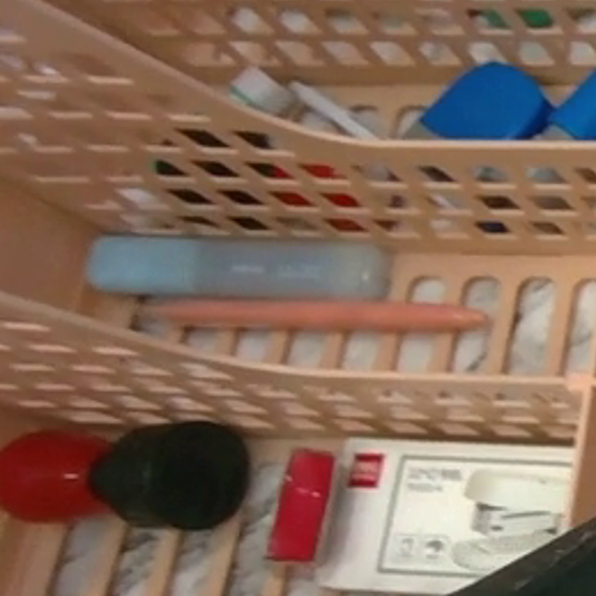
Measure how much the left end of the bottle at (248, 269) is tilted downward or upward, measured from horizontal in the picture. up by 2 degrees
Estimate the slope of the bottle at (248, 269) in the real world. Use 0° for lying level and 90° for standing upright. 3 degrees
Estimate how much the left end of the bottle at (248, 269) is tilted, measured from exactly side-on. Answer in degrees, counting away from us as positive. 38
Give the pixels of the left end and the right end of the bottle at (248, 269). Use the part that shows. (85, 264) and (388, 274)
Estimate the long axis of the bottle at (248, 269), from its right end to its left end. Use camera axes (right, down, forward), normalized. (-0.81, -0.01, 0.58)
